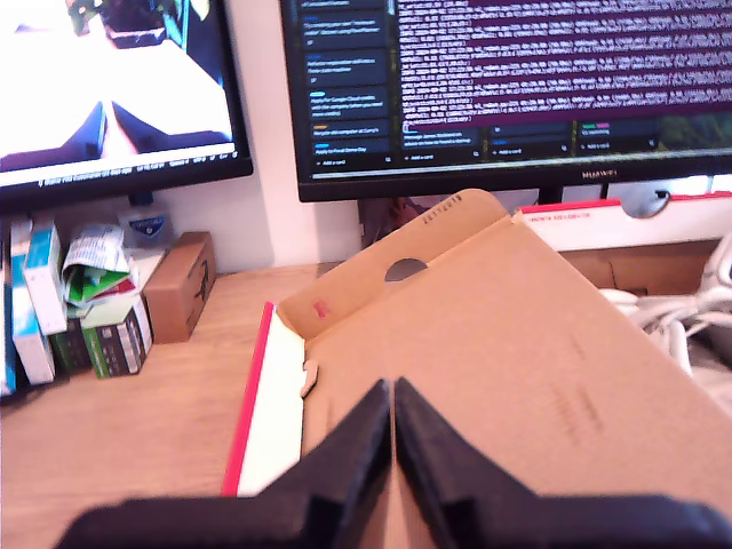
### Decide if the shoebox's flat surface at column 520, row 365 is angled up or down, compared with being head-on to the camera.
Up

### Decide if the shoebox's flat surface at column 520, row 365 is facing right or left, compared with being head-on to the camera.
Left

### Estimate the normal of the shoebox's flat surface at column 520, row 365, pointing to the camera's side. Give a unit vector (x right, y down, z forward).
[-0.56, -0.76, -0.33]

